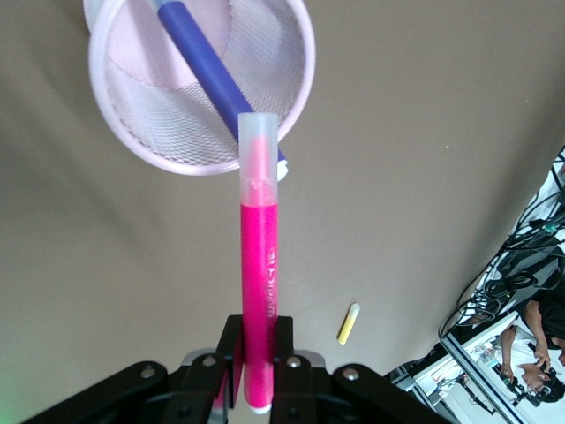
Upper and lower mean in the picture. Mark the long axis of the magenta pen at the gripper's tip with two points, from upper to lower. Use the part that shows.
(258,113) and (260,413)
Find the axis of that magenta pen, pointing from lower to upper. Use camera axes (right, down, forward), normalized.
(0.01, -0.97, -0.26)
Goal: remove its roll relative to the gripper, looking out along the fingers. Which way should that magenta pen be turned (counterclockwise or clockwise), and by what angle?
Turn it CCW by 1 degree.
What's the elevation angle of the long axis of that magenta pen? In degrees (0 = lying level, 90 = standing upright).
26 degrees.
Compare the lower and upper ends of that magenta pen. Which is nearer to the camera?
Upper.
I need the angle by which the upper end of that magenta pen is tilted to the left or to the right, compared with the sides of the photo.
0 degrees.
